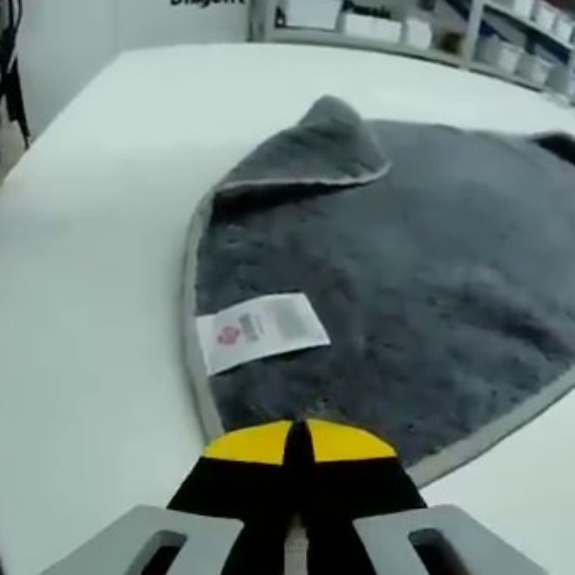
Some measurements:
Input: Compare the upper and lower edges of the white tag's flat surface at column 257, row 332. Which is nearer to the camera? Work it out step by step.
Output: Normal (right, down, forward): (0.06, -0.69, -0.72)
Result: The lower edge.
